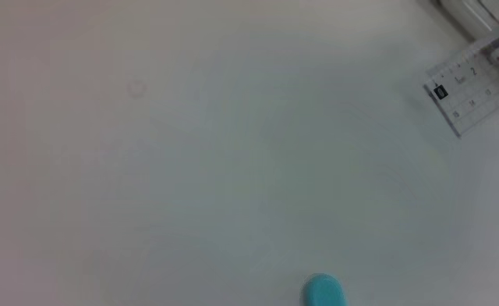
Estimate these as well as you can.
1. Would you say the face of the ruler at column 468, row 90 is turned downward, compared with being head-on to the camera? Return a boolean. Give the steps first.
Normal (right, down, forward): x=0.30, y=-0.29, z=-0.91
Result: False
